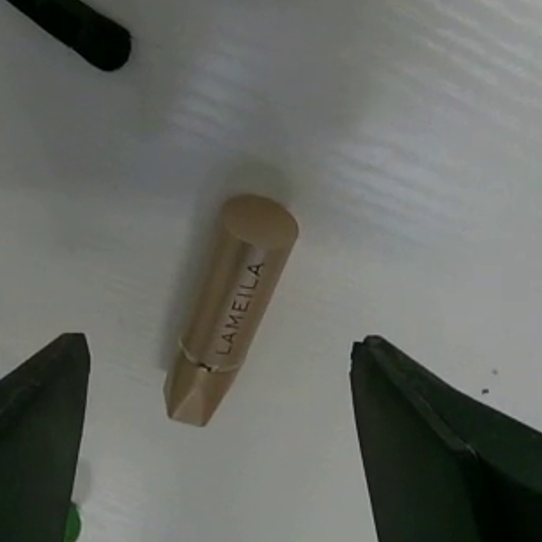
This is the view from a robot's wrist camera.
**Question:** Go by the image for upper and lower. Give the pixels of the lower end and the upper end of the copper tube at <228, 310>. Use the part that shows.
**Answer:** <183, 422> and <272, 200>

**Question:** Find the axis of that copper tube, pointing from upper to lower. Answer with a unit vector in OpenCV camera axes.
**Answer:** x=-0.31, y=0.72, z=0.62

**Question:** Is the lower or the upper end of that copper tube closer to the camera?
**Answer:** The upper end

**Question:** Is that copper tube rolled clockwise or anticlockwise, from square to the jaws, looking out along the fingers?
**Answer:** Clockwise

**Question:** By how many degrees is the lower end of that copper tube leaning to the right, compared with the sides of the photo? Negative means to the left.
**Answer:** -22

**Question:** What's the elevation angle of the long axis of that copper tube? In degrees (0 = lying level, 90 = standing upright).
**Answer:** 2°

